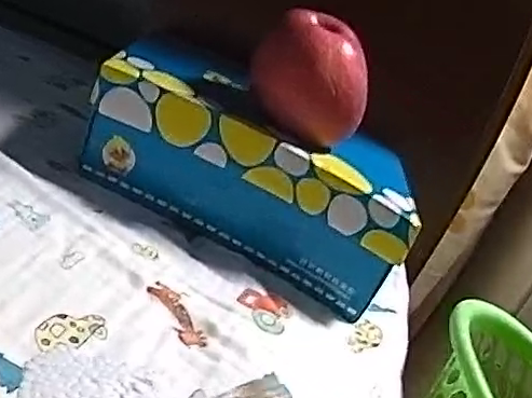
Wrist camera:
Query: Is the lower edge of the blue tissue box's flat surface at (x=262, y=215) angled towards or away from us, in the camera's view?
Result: Away from us
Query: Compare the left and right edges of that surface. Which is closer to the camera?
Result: The right edge
